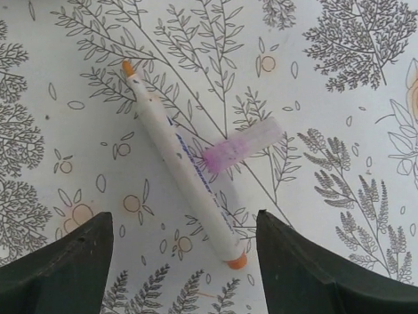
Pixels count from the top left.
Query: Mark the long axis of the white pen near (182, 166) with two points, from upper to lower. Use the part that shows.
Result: (123, 62) and (240, 268)
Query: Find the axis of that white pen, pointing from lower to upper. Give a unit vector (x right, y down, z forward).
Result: (-0.48, -0.87, -0.10)
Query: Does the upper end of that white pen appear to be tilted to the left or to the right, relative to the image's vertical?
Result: left
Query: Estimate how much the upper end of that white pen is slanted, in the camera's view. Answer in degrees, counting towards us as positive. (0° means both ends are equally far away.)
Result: 6
